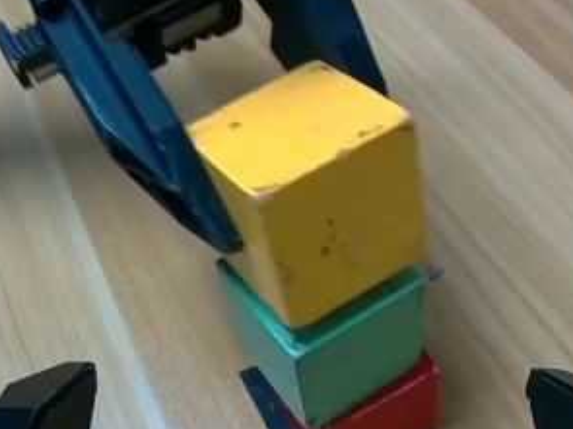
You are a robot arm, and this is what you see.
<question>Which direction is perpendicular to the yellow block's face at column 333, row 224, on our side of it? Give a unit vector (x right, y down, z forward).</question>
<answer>[0.48, 0.45, -0.76]</answer>
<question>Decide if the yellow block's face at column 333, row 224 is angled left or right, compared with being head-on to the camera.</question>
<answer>Right.</answer>
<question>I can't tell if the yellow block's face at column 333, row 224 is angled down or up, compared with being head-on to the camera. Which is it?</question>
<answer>Down.</answer>
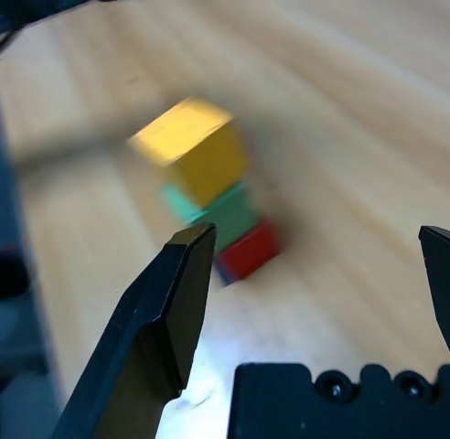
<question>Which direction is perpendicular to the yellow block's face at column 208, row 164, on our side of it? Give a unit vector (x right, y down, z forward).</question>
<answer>[0.53, 0.47, -0.70]</answer>
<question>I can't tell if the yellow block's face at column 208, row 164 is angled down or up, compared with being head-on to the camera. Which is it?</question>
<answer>Down.</answer>
